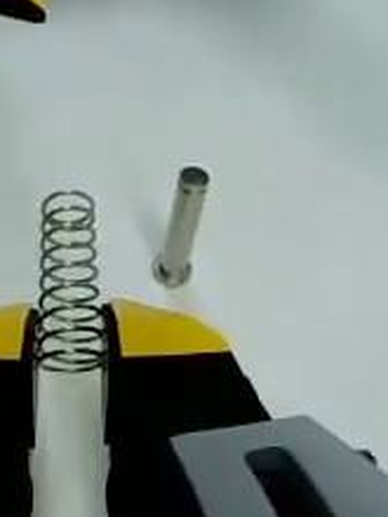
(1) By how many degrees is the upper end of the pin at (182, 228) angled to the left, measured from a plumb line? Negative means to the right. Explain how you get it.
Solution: Ends: upper (196, 166); lower (167, 290)
Axis, lower to upper (right, down, forward): (0.16, -0.60, -0.78)
Up: (0.17, -0.61, -0.77)
Result: 0
